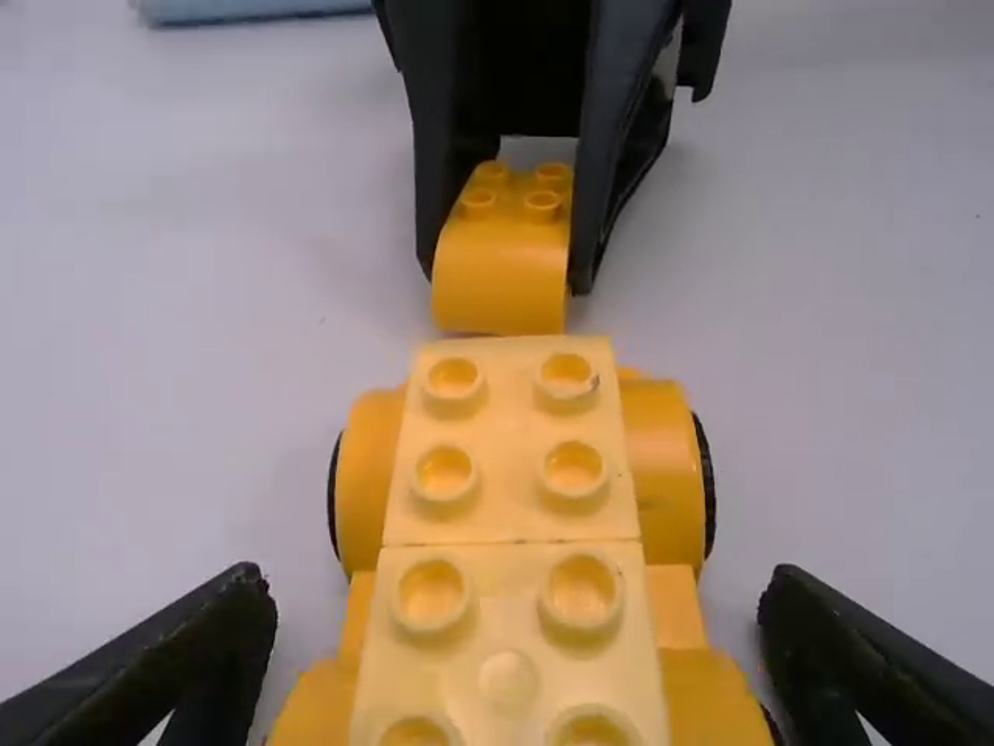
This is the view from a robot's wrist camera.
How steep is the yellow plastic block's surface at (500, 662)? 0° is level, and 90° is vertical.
3 deg.
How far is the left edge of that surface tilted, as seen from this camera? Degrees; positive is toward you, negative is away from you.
-3
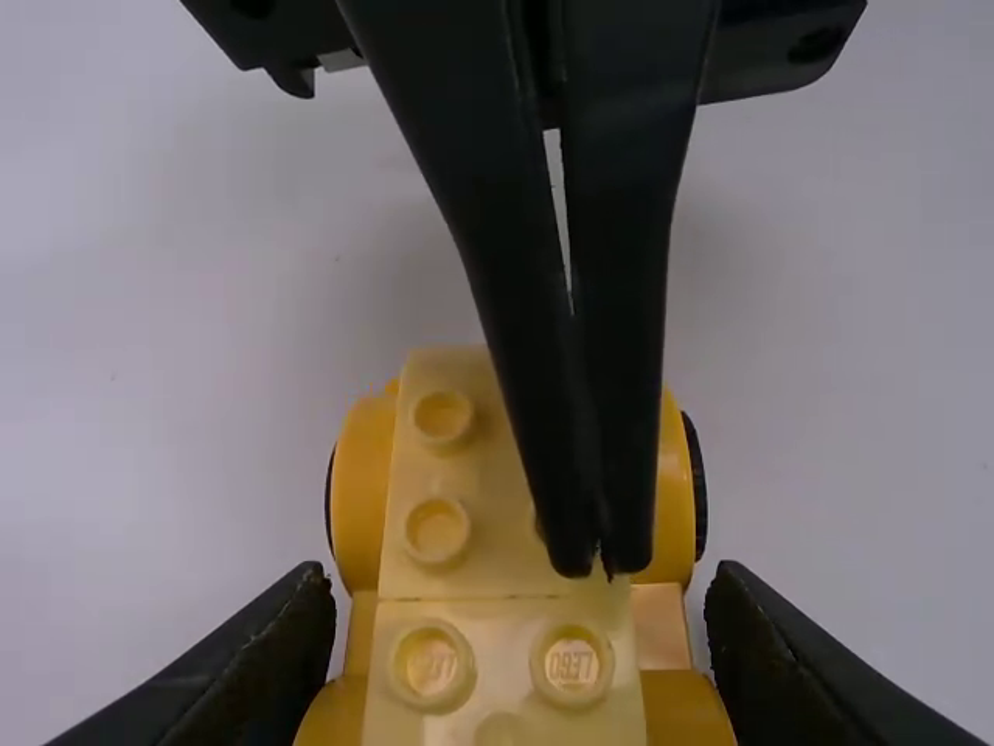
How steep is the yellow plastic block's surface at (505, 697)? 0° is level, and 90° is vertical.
5 deg.
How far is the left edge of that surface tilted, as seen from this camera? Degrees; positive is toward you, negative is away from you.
-3
